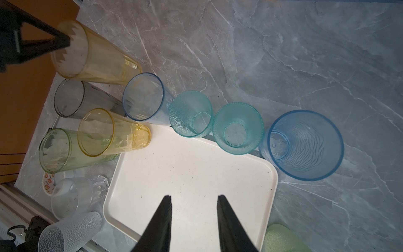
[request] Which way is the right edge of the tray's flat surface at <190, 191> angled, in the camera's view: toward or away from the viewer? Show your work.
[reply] Normal (right, down, forward): [-0.22, -0.13, -0.97]
Result: Toward
